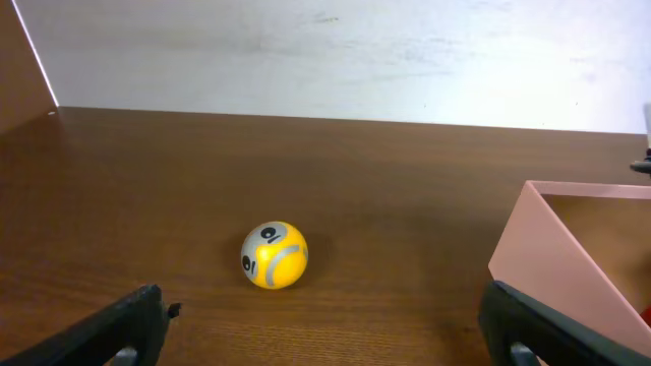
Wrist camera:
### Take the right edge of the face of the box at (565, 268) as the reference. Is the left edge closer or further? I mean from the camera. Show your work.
Normal (right, down, forward): [-1.00, -0.05, 0.02]
Result: further

